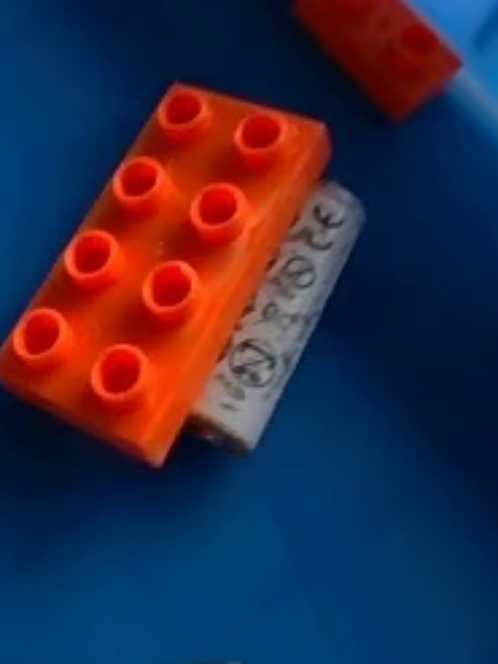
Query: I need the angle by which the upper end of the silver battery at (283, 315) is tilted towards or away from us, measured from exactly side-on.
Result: 23 deg away from us
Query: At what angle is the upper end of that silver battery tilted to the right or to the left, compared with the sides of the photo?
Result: 26 deg to the right
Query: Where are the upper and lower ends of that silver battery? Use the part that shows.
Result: (345, 189) and (218, 443)
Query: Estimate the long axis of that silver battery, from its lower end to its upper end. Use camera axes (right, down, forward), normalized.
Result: (0.44, -0.83, 0.35)
